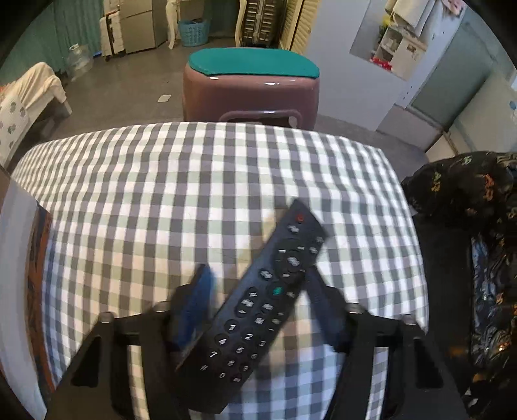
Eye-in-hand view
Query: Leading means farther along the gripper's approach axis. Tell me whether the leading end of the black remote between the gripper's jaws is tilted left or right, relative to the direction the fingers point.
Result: Right.
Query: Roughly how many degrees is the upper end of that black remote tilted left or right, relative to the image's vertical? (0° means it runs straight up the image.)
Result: 33° right.
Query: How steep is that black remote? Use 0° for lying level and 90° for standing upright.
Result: 7°.
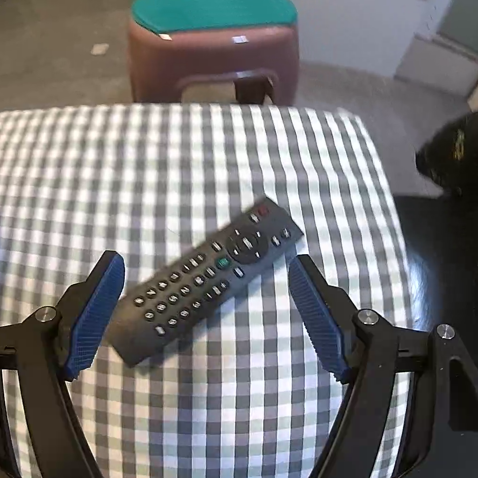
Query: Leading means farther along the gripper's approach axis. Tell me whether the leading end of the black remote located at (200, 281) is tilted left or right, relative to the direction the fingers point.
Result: Right.
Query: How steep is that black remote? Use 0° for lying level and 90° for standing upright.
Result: 2°.
